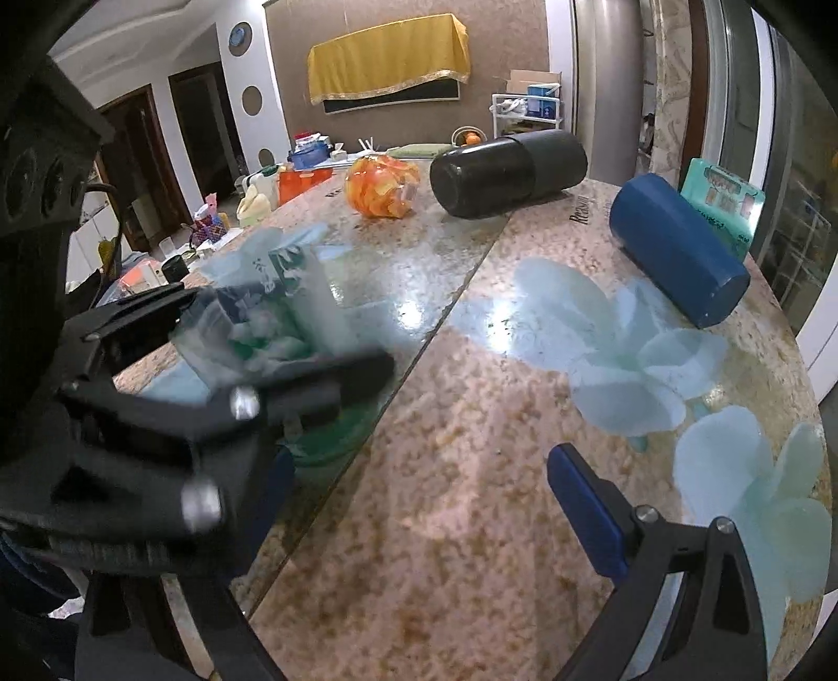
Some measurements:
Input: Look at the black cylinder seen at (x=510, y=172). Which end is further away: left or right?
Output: the right end
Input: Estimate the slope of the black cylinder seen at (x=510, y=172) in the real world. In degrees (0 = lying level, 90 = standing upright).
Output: 8 deg
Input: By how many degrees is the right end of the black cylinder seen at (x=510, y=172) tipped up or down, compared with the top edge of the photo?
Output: 17 deg up
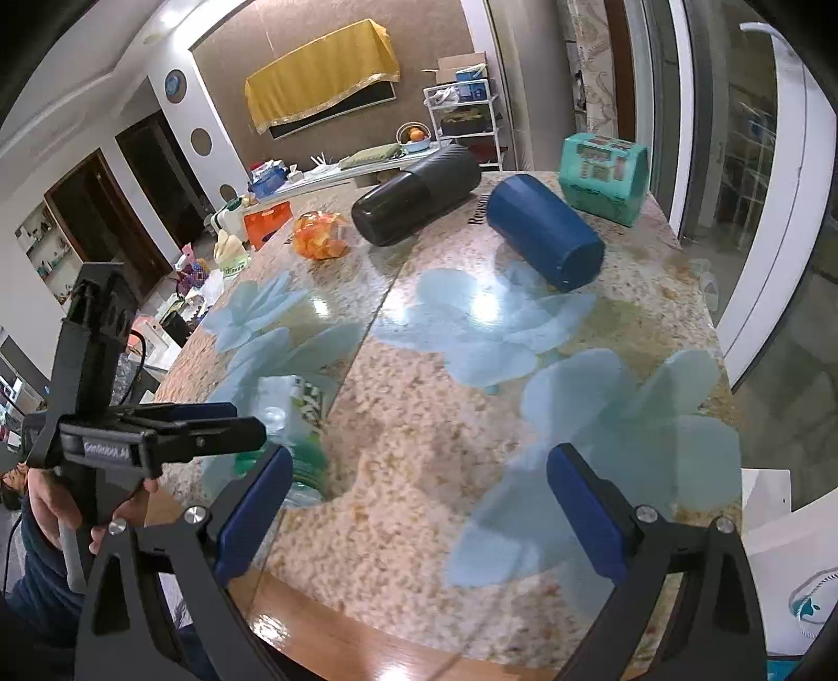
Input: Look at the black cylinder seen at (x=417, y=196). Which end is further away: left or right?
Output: the right end
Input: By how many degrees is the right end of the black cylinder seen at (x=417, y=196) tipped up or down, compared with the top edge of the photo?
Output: 33 deg up
